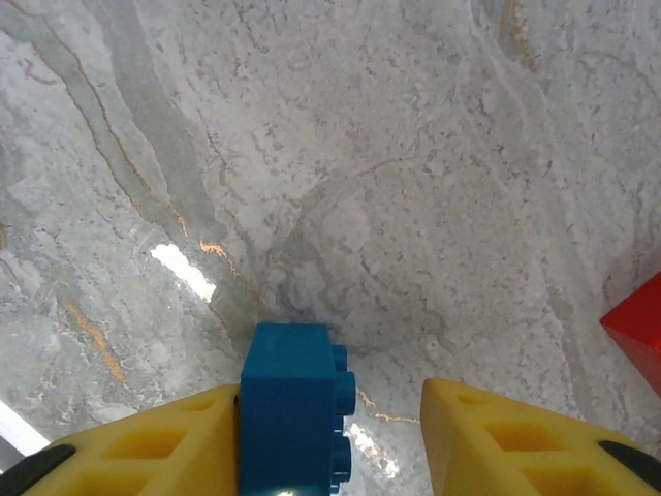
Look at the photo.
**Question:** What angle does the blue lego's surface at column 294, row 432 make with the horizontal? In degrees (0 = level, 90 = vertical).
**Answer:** 7°

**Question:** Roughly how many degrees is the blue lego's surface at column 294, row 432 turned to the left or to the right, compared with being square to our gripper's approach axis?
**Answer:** 3° right

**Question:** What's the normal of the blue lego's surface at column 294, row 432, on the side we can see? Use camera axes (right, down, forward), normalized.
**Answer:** x=0.04, y=0.01, z=-1.00

